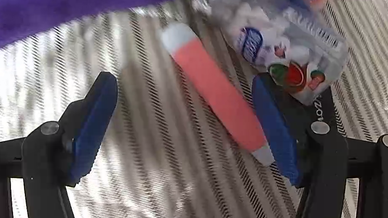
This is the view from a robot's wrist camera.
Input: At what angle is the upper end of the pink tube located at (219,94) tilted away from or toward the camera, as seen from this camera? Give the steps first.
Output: Ends: upper (169,23); lower (271,163)
Axis, lower to upper (right, down, forward): x=-0.57, y=-0.82, z=0.03
Result: 1 deg away
